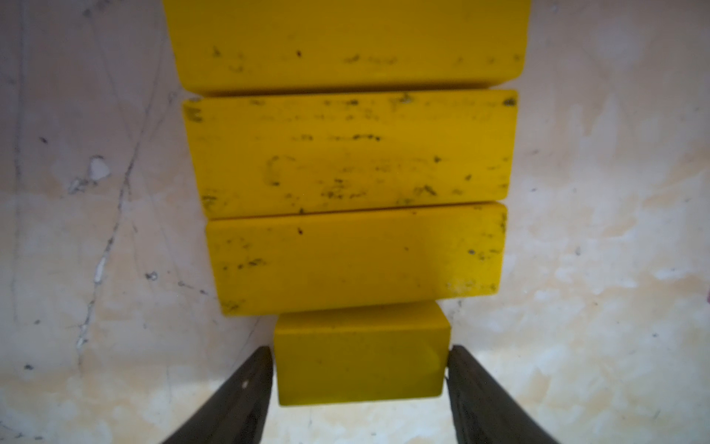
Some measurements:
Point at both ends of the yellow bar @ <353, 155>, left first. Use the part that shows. <191, 160> and <513, 151>
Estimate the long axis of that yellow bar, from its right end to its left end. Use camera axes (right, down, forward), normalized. [-1.00, 0.05, -0.06]
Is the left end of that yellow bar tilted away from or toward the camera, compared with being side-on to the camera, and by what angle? Toward the camera by 5°
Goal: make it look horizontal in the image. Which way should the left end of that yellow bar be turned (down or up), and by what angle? Turn it up by 2°
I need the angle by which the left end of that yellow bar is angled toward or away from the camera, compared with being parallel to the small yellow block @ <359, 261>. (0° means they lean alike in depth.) 0°
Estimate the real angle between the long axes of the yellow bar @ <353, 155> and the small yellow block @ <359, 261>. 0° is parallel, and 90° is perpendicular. 3°
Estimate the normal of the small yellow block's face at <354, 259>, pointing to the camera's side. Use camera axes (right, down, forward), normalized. [0.08, 0.27, -0.96]
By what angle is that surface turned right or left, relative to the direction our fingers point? Right by 5°
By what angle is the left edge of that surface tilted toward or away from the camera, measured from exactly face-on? Toward the camera by 5°
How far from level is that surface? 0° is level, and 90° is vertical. 1°
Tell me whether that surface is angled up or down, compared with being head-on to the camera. Down
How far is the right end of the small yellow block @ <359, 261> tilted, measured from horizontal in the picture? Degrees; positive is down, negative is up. -6
